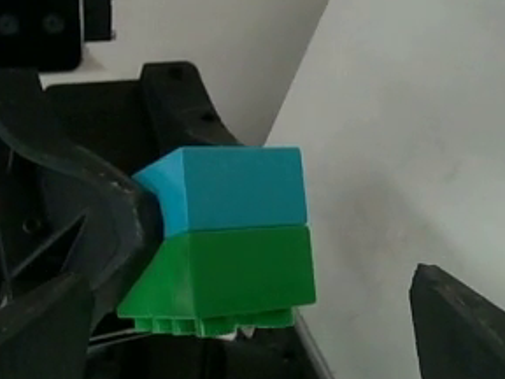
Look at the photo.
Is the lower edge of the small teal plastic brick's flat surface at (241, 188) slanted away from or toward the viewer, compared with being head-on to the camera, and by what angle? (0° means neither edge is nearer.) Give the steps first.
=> Normal (right, down, forward): x=0.31, y=0.01, z=-0.95
Result: 0°
